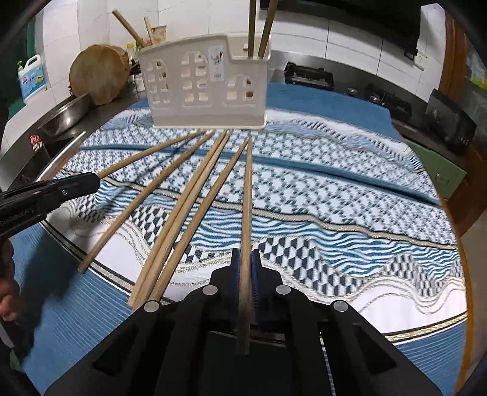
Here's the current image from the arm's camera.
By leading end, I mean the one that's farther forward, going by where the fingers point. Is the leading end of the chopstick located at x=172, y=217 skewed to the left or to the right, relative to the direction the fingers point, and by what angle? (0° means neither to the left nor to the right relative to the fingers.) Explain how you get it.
Ends: upper x=225, y=133; lower x=129, y=306
Axis, lower to upper (right, down, forward): (0.26, -0.74, 0.62)
Fingers: (-0.01, -0.21, 0.98)
Result: Right by 19°
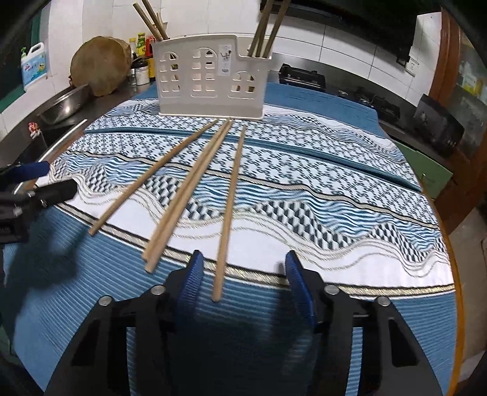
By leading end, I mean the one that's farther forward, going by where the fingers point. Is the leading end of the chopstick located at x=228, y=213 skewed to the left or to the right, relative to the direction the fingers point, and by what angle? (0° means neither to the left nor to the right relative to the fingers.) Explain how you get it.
Ends: upper x=243, y=125; lower x=215, y=302
Axis, lower to upper (right, down, forward): (0.08, -0.75, 0.66)
Fingers: (-0.01, -0.21, 0.98)
Result: Right by 6°
